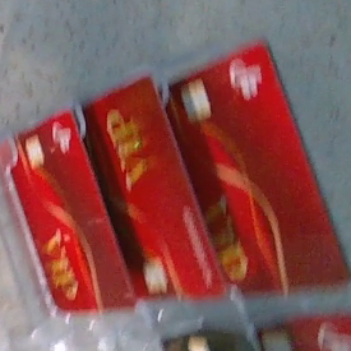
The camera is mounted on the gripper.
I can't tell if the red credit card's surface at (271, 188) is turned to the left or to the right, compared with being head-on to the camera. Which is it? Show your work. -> Normal (right, down, forward): x=-0.31, y=0.10, z=-0.95
Result: left
